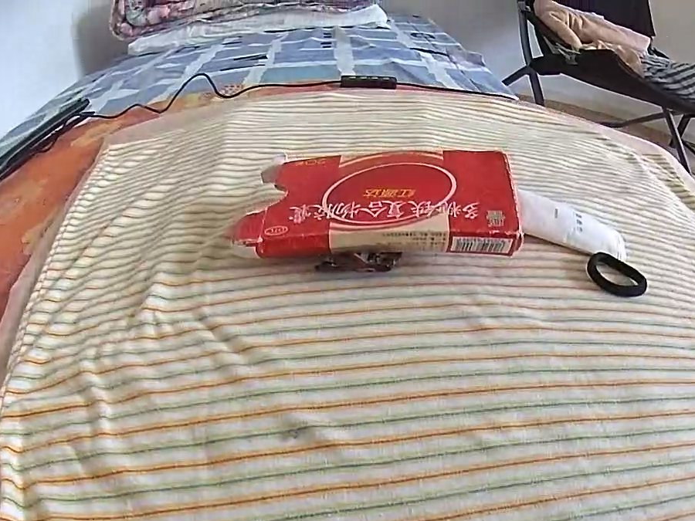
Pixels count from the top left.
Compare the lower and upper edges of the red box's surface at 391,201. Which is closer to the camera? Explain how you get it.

Normal (right, down, forward): (-0.06, -0.67, -0.74)
Result: lower

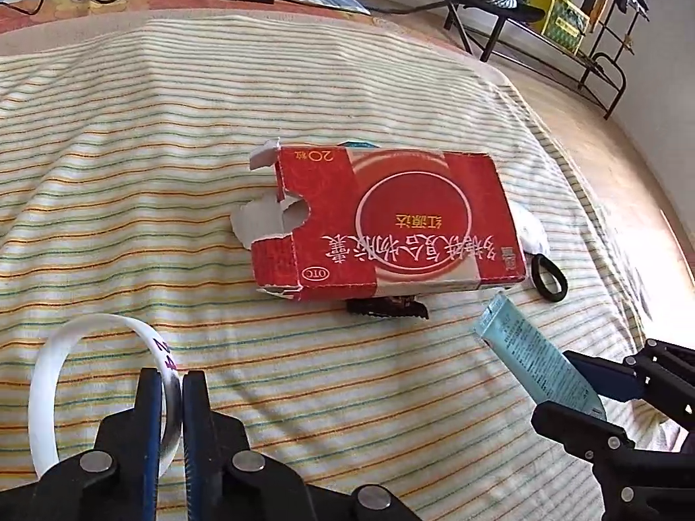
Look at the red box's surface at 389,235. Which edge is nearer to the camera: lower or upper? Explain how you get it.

Normal (right, down, forward): (0.36, -0.35, -0.86)
Result: lower

